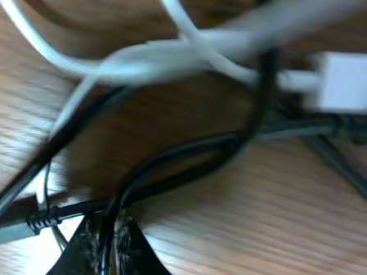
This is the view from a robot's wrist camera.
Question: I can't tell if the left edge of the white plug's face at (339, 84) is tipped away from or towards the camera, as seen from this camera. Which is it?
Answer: towards the camera

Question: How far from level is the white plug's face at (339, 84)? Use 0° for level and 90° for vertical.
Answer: 5 deg

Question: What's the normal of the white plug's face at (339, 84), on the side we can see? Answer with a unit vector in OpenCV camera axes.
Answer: [0.16, 0.22, -0.96]

